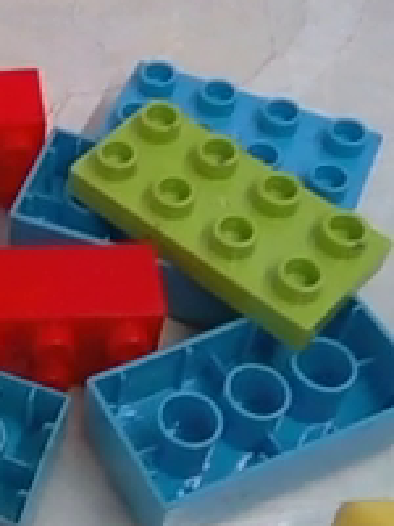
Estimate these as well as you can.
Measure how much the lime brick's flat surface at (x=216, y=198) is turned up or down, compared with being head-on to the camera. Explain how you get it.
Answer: Normal (right, down, forward): (0.11, -0.56, -0.82)
Result: up by 37 deg
